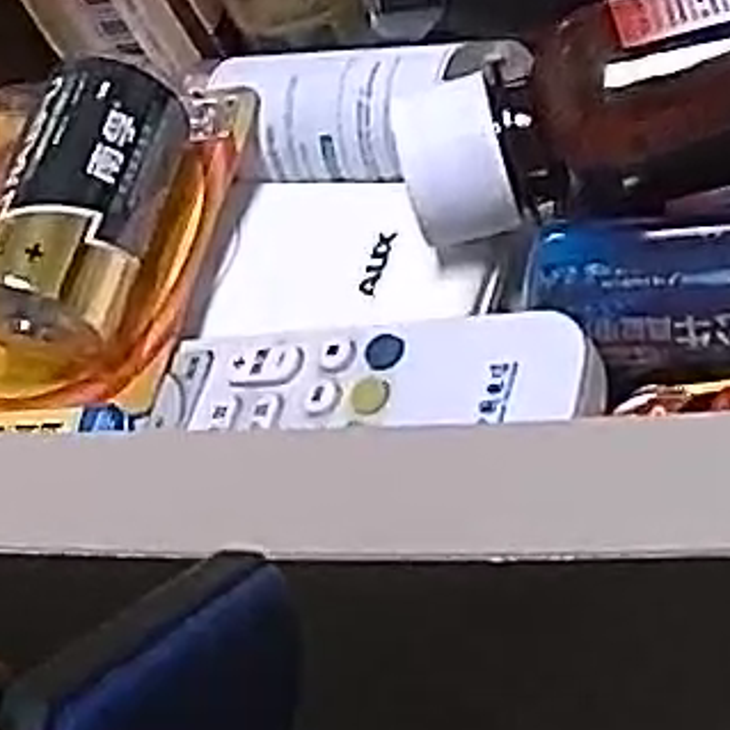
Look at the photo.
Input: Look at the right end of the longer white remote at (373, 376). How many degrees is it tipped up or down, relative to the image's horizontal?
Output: 3 deg up.
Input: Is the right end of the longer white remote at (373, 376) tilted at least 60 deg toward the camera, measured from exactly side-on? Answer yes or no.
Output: No.
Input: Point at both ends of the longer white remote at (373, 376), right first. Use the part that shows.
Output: (602, 363) and (145, 388)
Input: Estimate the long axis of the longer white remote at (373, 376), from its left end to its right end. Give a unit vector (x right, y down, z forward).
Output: x=0.82, y=-0.05, z=-0.57
